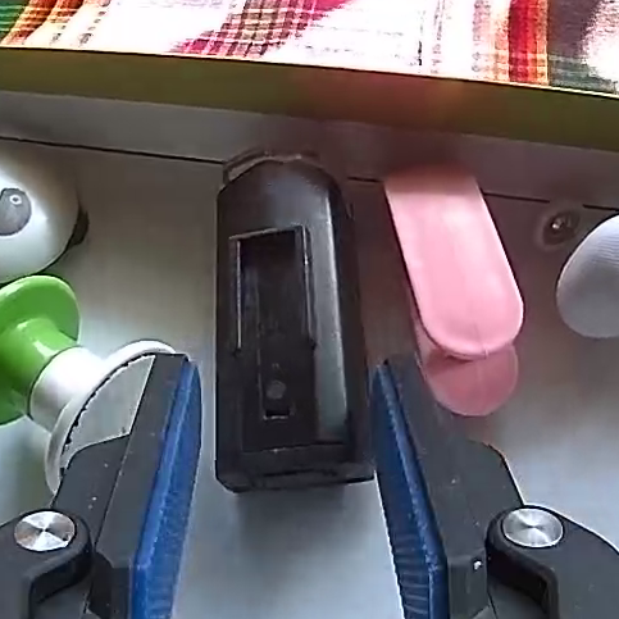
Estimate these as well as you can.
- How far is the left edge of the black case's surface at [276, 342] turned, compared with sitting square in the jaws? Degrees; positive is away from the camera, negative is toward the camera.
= 7
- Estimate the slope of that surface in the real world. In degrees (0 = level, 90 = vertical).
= 5 deg.
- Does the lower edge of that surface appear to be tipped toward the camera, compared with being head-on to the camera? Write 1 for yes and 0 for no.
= 1
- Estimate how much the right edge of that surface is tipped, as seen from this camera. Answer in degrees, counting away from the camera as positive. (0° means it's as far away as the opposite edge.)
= -7
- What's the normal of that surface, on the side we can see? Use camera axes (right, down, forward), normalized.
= x=-0.07, y=-0.39, z=-0.92
